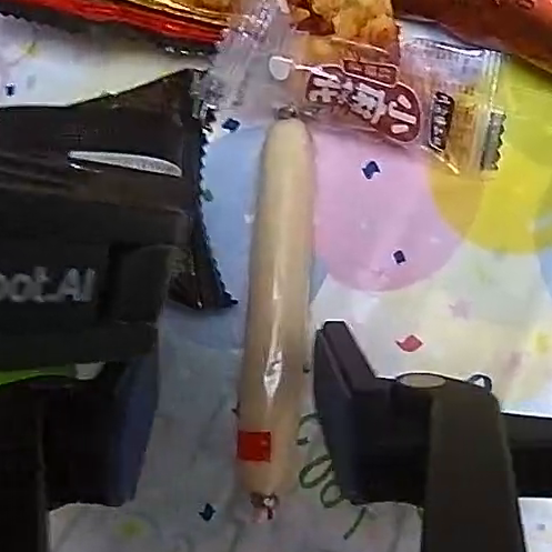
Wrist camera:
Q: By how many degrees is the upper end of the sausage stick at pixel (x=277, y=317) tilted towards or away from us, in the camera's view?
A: 5° away.
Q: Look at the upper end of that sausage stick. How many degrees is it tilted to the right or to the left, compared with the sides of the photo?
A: 5° right.
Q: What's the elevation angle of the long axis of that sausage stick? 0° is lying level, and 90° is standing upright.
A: 3°.
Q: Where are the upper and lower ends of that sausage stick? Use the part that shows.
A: (x=292, y=117) and (x=259, y=515)
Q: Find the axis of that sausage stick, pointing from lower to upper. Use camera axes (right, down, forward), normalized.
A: (0.08, -0.99, 0.13)
